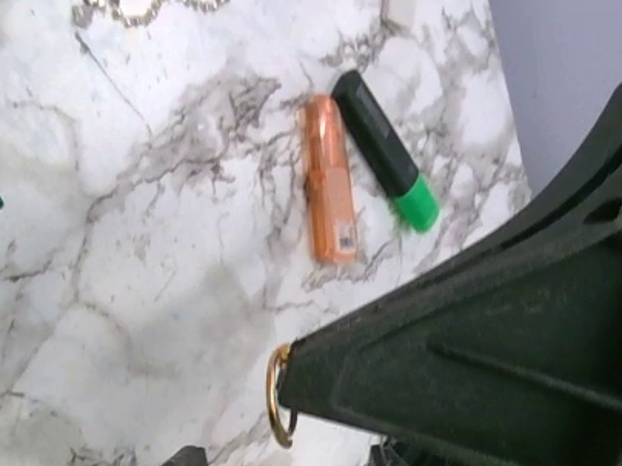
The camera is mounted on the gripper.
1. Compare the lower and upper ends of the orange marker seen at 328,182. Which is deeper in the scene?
The upper end.
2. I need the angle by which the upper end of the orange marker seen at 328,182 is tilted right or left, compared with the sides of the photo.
5 degrees left.
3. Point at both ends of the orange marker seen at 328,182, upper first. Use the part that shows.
320,95 and 336,264
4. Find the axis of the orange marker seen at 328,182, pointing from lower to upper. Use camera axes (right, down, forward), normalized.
[-0.09, -0.99, 0.13]
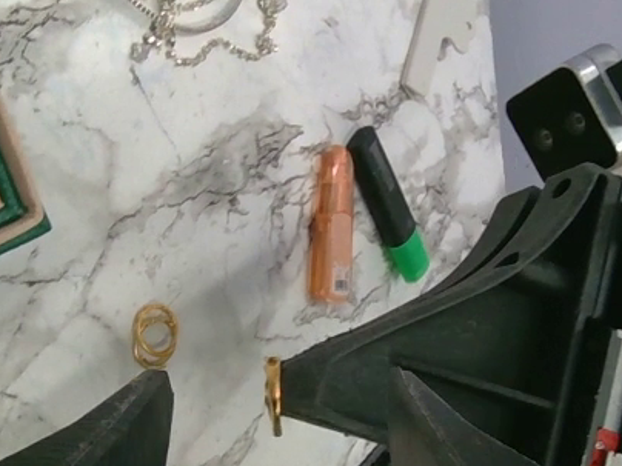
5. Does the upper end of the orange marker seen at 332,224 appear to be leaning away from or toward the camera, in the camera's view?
Away from the camera.
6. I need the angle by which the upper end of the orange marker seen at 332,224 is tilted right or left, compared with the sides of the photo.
3 degrees right.
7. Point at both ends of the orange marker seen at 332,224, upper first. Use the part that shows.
336,146 and 328,301
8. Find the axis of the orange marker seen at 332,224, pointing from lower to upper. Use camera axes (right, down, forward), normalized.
[0.06, -0.99, 0.14]
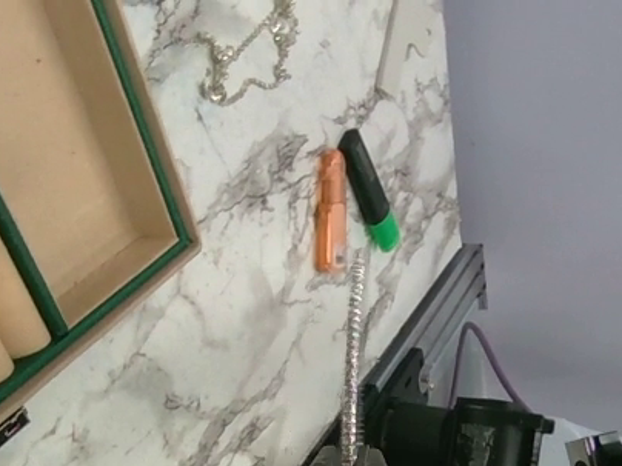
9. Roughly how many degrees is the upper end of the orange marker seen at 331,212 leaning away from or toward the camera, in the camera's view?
7 degrees away from the camera.
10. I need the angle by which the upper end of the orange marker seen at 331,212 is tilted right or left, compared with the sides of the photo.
2 degrees right.
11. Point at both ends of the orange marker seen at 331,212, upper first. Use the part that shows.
333,149 and 329,271
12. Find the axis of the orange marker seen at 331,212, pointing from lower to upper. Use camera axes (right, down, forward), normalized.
[0.04, -0.99, 0.10]
